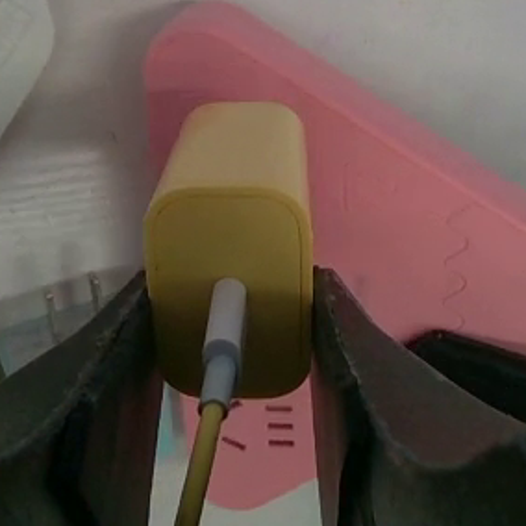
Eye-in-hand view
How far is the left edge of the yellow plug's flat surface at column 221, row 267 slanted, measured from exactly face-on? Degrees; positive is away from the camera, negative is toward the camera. 8
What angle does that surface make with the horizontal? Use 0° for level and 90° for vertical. 33°.
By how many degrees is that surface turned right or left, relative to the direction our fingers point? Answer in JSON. {"direction": "left", "degrees": 4}
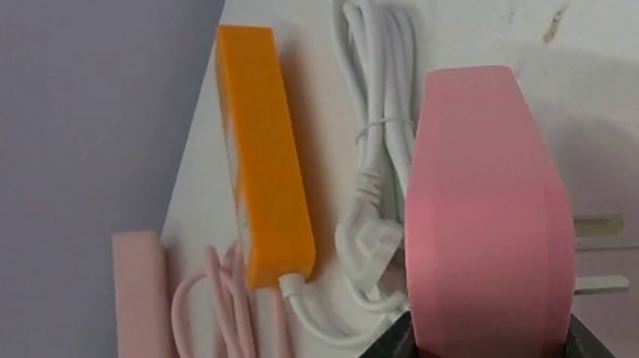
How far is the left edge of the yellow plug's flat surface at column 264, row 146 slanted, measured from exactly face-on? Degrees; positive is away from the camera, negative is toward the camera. -5
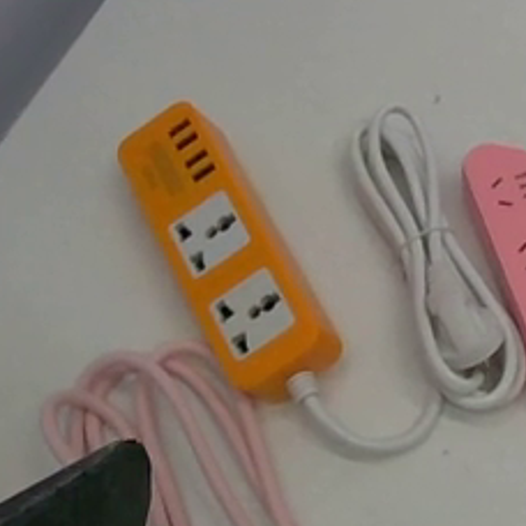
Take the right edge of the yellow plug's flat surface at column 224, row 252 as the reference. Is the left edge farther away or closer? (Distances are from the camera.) Farther away.
